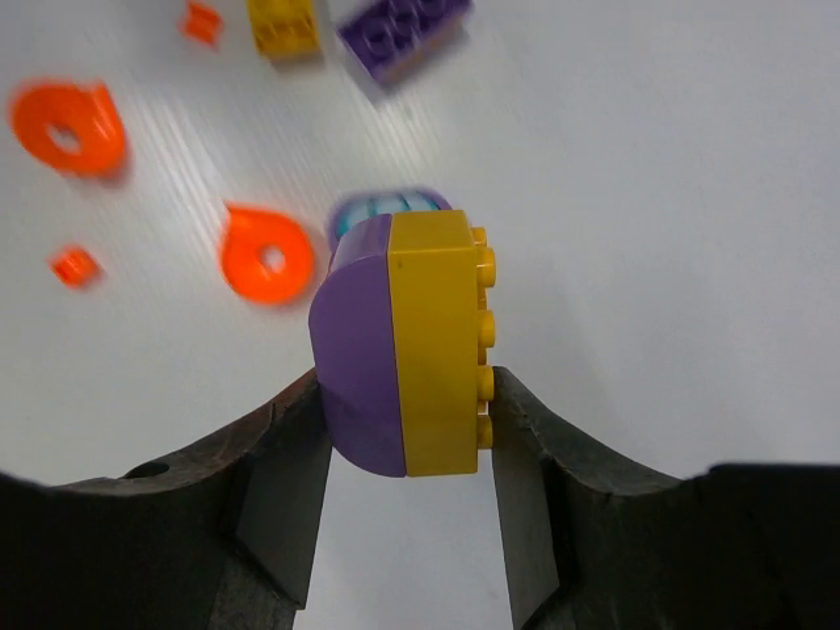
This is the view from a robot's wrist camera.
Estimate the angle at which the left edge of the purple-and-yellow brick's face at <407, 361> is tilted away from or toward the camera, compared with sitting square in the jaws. toward the camera by 1 degree
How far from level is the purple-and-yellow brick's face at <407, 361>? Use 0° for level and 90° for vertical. 21 degrees
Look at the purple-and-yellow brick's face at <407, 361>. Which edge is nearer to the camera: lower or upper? the upper edge
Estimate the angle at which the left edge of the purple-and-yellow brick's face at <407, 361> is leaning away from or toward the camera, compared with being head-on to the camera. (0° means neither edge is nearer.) away from the camera by 2 degrees
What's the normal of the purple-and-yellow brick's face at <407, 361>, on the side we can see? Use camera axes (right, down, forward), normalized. x=-0.02, y=0.45, z=-0.89
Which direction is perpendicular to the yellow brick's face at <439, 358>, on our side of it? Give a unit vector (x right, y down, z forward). x=0.00, y=0.45, z=-0.89
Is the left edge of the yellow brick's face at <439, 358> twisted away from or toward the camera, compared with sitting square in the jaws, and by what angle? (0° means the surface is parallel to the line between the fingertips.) toward the camera by 2 degrees
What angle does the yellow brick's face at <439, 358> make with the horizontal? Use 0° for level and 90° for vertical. 21 degrees
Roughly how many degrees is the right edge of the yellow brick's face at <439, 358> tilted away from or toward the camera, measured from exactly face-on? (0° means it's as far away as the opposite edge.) away from the camera by 2 degrees
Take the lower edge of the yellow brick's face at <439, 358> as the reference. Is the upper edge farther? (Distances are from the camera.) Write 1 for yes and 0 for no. 0
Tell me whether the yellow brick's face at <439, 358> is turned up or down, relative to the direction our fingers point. up
